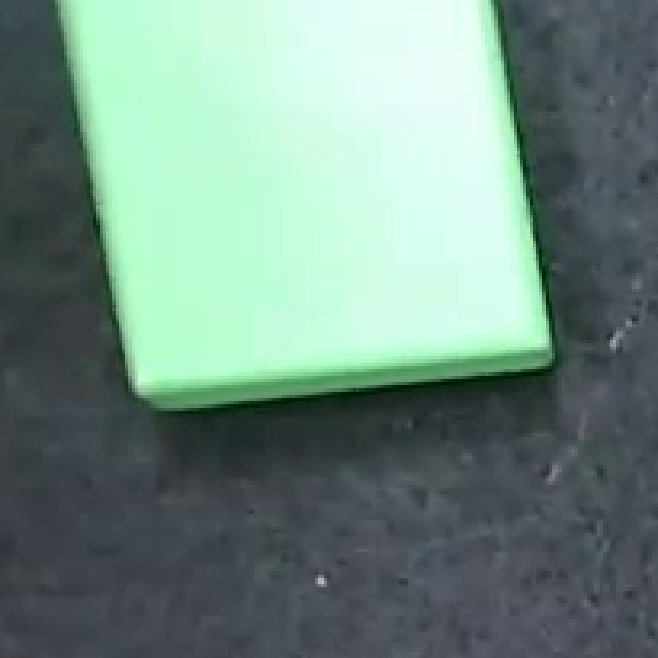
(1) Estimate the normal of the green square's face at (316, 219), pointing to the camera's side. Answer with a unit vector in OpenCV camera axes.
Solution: (-0.15, -0.19, -0.97)
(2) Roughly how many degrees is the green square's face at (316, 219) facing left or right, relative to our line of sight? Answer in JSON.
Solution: {"direction": "left", "degrees": 9}
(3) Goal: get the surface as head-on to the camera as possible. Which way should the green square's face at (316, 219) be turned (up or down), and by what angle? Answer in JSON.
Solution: {"turn": "down", "degrees": 15}
